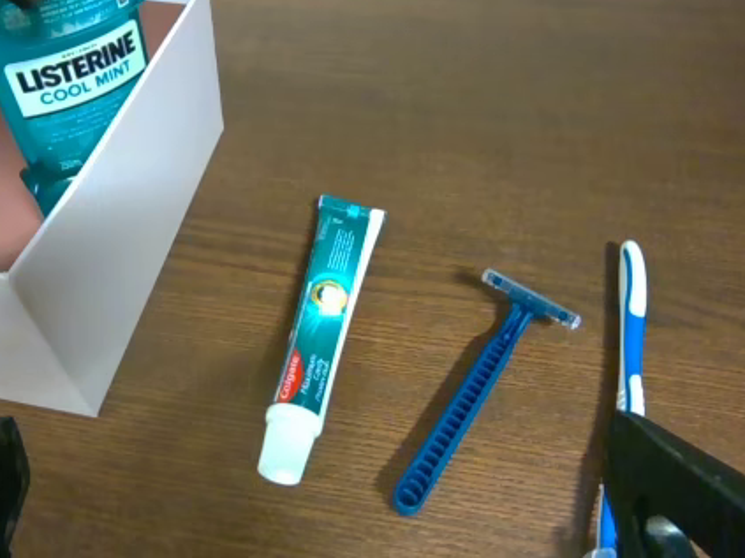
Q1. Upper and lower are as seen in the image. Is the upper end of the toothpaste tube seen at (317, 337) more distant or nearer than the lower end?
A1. More distant.

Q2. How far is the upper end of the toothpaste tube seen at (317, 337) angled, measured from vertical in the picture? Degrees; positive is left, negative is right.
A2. -15

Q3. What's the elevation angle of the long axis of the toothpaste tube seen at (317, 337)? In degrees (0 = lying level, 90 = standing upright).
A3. 2 degrees.

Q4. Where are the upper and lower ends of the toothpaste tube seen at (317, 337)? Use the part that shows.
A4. (353, 202) and (278, 483)

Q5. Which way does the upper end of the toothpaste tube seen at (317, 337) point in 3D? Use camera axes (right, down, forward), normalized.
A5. (0.15, -0.74, 0.65)

